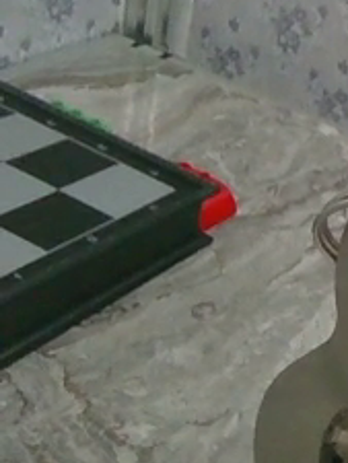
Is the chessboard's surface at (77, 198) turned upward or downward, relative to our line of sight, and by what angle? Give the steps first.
Normal (right, down, forward): [0.06, -0.80, -0.60]
Result: 55 degrees up
